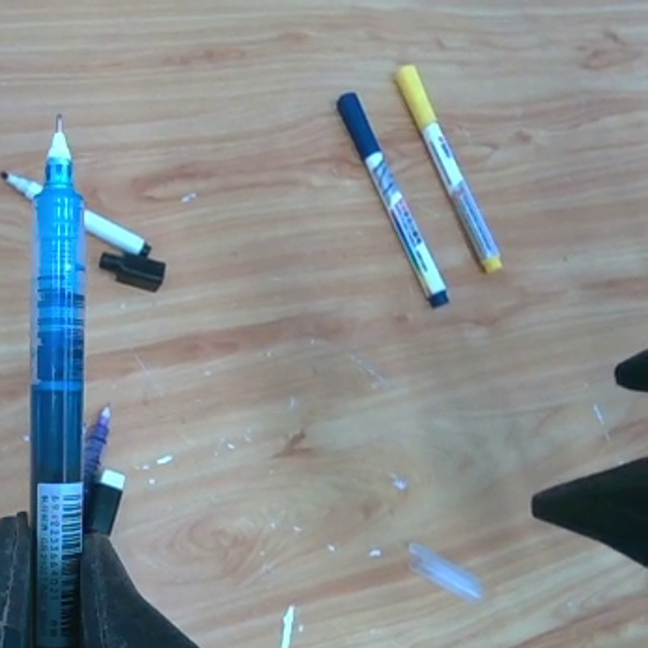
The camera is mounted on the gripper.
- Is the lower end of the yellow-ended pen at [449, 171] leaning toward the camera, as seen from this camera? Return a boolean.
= true
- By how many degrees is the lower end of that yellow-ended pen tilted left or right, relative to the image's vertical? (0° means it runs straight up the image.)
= right by 25 degrees
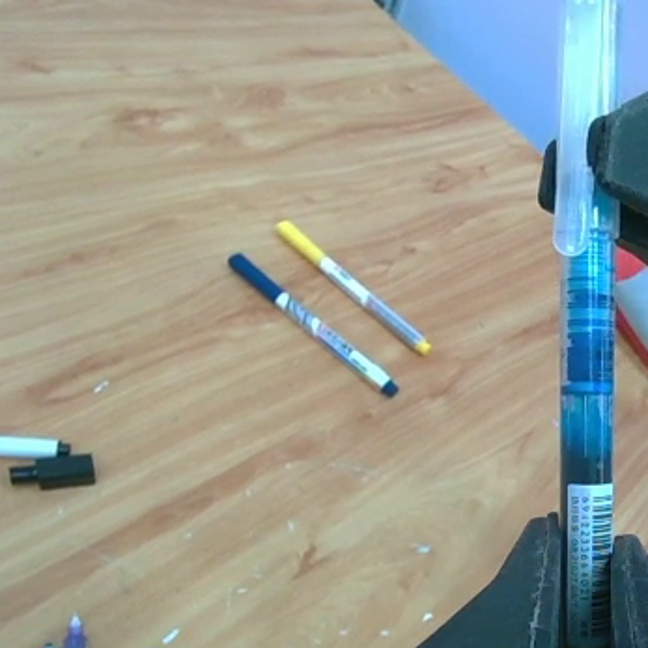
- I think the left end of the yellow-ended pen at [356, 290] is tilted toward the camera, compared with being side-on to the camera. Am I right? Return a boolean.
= false
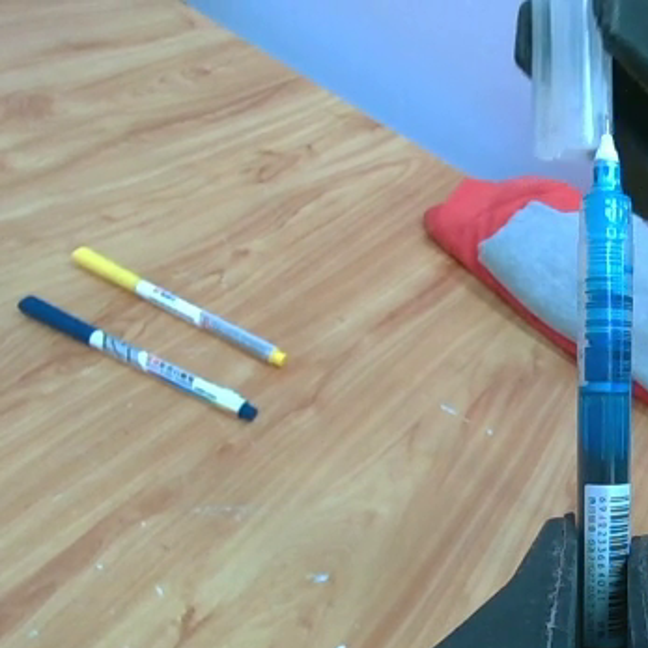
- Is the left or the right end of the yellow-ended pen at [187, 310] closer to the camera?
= right
